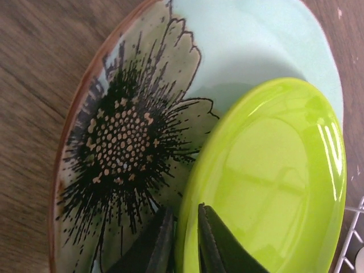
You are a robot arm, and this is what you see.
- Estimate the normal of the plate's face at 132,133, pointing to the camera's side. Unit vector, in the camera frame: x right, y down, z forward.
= x=0.50, y=0.07, z=-0.86
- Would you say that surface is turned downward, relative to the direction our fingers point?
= no
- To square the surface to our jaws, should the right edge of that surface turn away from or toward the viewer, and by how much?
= turn it toward the viewer by 31 degrees
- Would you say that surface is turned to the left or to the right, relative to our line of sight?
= to the right
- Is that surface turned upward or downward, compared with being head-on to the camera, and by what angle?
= downward by 4 degrees
